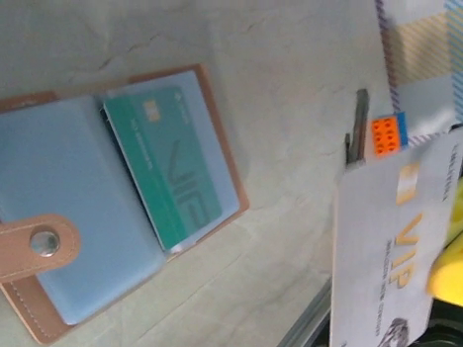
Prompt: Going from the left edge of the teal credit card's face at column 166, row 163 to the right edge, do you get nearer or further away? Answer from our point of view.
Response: further away

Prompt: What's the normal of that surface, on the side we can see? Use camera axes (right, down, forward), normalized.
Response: (0.73, -0.11, -0.68)

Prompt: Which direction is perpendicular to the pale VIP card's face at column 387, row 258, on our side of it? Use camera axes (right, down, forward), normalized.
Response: (0.51, 0.31, -0.80)

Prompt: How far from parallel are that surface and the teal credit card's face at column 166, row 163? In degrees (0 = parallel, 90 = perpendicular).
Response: 28°

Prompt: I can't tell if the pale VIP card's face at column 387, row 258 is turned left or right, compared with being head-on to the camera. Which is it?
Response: right

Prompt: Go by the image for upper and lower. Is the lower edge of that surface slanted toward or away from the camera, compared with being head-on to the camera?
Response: away

